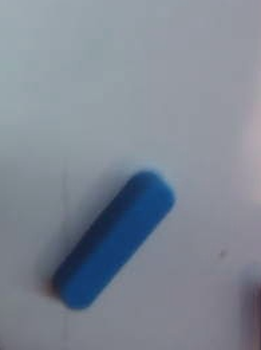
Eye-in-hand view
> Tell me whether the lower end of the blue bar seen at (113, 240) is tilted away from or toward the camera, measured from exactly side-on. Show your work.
Ends: lower (62, 300); upper (163, 179)
Axis, upper to lower (right, down, forward): (-0.61, 0.78, 0.14)
Result: Away
